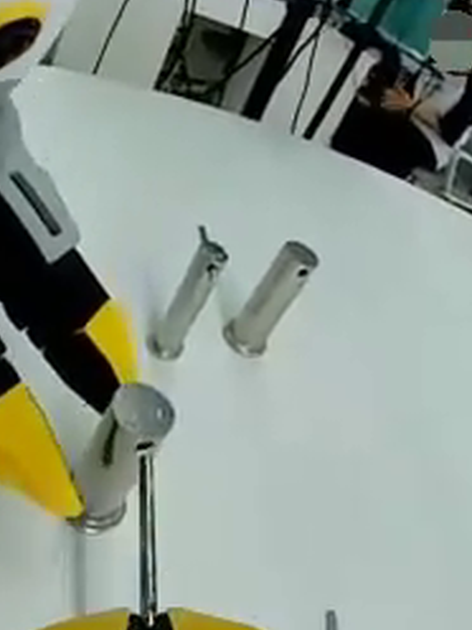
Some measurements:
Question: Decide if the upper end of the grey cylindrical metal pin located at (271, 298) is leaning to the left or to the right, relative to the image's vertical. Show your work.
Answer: Ends: upper (306, 246); lower (236, 351)
Result: Right.

